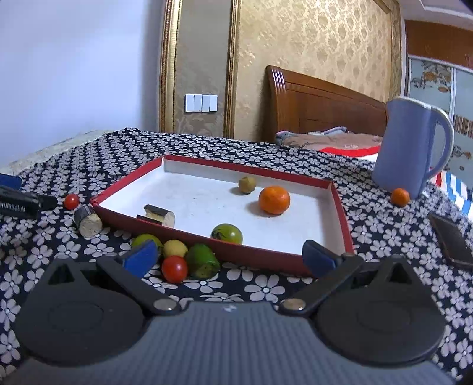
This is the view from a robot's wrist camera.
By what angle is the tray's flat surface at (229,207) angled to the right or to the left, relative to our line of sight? Right by 5 deg
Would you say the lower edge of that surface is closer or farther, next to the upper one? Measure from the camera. Closer
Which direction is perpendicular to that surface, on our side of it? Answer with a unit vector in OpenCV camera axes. [0.06, -0.87, -0.49]
